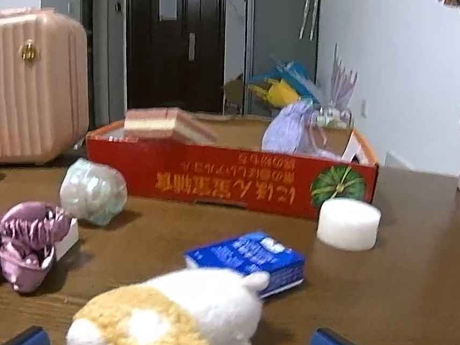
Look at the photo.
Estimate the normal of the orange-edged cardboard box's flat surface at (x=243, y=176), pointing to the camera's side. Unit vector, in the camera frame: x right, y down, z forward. (-0.19, 0.32, -0.93)
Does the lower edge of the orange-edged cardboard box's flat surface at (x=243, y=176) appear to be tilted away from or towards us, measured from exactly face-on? Away
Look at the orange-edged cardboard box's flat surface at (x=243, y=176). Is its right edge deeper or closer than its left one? Closer
